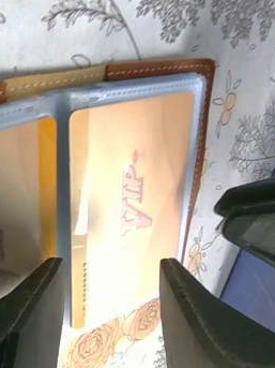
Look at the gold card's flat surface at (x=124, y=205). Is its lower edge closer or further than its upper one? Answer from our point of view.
further
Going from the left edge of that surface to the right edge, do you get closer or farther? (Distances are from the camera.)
farther
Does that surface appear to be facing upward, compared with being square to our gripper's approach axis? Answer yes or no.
yes
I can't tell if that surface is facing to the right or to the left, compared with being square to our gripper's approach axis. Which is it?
to the right
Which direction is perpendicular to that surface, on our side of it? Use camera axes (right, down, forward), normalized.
(0.68, 0.34, -0.65)
